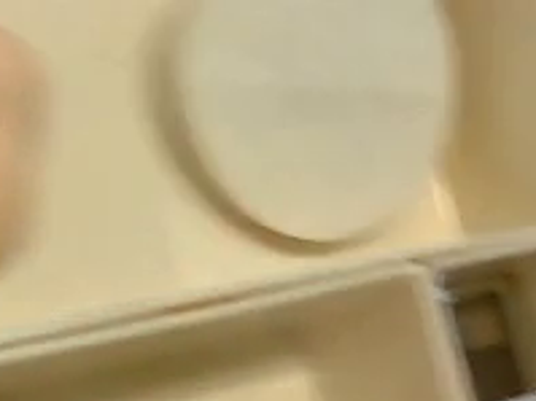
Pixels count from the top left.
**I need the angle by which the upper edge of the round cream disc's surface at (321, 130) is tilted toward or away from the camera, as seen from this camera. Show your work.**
Normal (right, down, forward): x=0.45, y=0.12, z=-0.89
Result: Toward by 5°.

